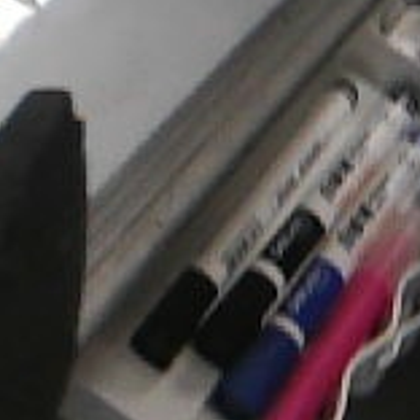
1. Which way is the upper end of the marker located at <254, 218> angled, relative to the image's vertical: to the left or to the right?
right
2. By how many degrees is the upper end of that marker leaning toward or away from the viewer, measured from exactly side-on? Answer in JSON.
{"direction": "away", "degrees": 37}
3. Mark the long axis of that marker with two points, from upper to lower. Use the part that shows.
<357, 87> and <143, 359>
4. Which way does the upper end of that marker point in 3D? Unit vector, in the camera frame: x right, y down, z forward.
(0.54, -0.61, 0.58)
